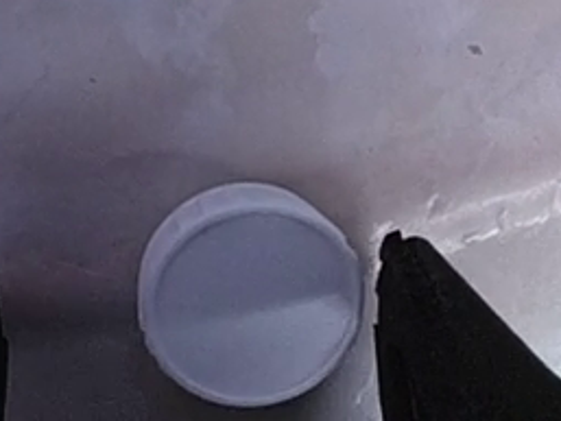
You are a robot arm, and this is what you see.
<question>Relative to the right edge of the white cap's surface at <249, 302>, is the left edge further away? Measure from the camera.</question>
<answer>no</answer>
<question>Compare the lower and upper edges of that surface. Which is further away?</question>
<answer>lower</answer>
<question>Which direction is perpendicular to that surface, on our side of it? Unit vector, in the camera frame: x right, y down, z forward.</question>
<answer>x=0.21, y=0.12, z=-0.97</answer>
